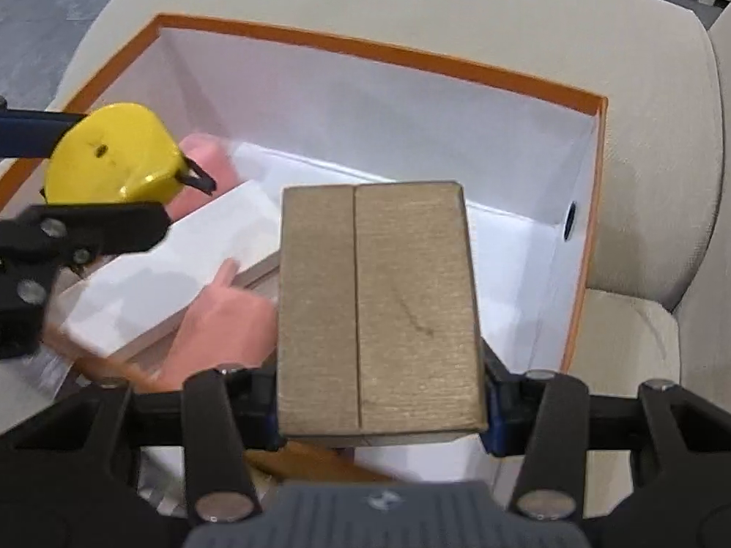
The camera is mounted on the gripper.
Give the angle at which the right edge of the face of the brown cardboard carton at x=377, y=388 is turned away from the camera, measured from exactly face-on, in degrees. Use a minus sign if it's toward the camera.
-5
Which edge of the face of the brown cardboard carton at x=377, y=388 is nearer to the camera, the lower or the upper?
lower
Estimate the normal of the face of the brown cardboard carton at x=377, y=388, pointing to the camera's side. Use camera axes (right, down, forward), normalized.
x=-0.11, y=-0.48, z=-0.87
